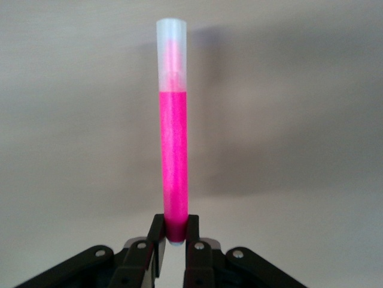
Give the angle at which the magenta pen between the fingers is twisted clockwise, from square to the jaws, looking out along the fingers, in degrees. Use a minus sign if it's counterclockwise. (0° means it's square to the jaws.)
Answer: 0
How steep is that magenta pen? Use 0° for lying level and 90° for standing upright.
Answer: 12°
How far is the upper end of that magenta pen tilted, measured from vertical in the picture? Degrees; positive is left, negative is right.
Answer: 2
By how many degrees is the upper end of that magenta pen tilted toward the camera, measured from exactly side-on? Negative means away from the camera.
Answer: 13
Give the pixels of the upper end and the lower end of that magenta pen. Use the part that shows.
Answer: (x=171, y=18) and (x=177, y=242)
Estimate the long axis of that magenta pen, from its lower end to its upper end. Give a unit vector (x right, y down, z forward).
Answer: (-0.01, -0.97, -0.23)
